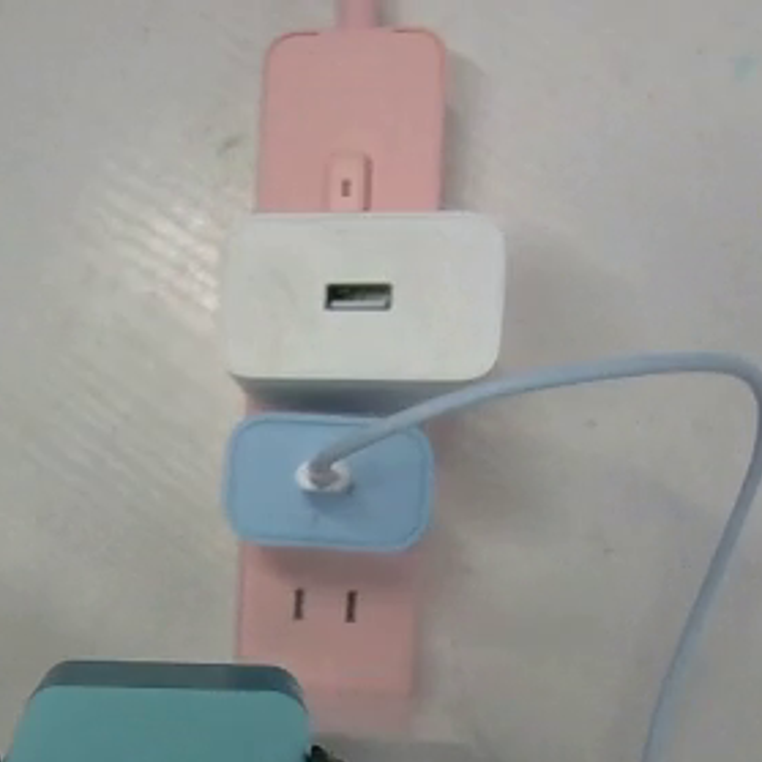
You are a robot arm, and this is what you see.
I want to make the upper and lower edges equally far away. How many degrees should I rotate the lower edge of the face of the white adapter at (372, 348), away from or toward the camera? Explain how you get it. Normal (right, down, forward): (0.01, -0.15, -0.99)
Result: Turn it away from the camera by 10°.
